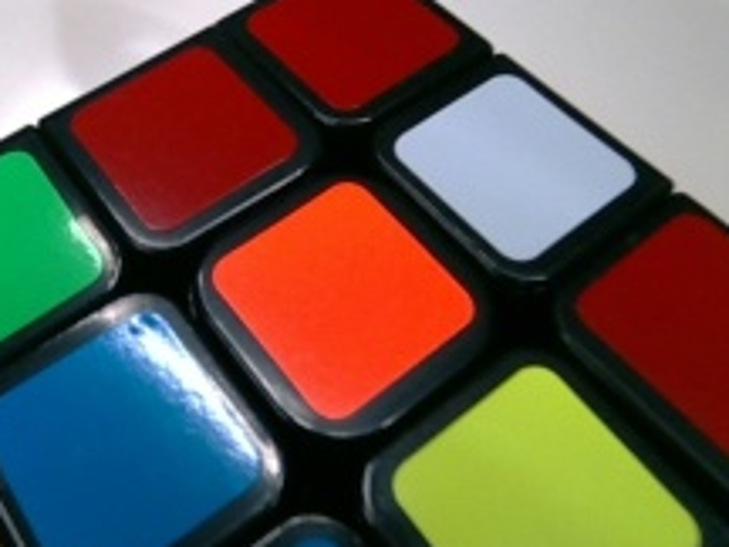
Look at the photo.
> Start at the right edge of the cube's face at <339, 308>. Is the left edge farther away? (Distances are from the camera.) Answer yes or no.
no
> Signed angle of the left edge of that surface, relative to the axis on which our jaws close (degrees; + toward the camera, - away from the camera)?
-1
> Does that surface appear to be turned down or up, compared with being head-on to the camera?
up
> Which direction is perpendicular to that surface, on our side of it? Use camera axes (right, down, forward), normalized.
(0.17, -0.44, -0.88)
